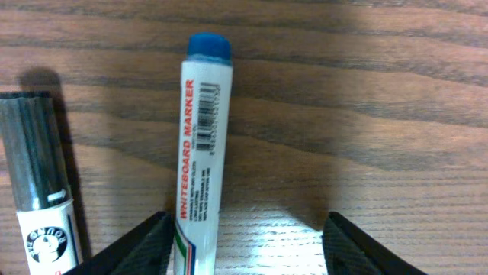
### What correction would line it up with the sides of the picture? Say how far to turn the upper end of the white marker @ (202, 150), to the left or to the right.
turn it 5 degrees to the left

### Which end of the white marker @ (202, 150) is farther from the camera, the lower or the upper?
the lower end

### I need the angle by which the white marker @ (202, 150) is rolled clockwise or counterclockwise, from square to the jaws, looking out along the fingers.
6 degrees clockwise

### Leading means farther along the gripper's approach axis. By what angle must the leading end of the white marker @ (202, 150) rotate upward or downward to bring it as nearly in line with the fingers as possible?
turn it 74 degrees downward

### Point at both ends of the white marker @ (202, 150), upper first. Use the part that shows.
(212, 33) and (192, 274)

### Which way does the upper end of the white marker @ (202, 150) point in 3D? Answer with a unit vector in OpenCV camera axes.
[0.11, -0.98, -0.18]

